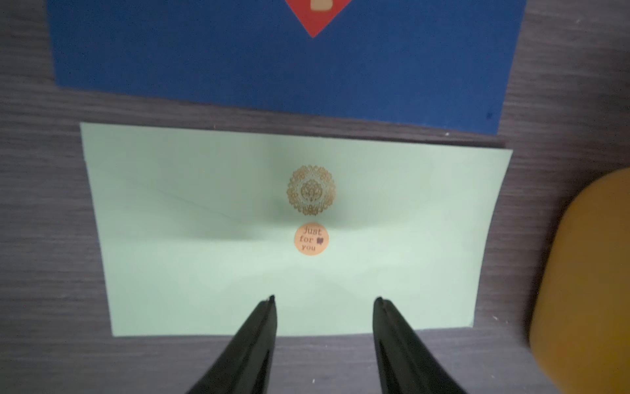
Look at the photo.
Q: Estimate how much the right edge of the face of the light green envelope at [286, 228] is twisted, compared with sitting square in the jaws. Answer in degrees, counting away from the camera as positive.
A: 6
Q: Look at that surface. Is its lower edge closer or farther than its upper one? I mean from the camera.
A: Farther.
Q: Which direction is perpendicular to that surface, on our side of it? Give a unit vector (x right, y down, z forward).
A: x=0.08, y=0.24, z=-0.97
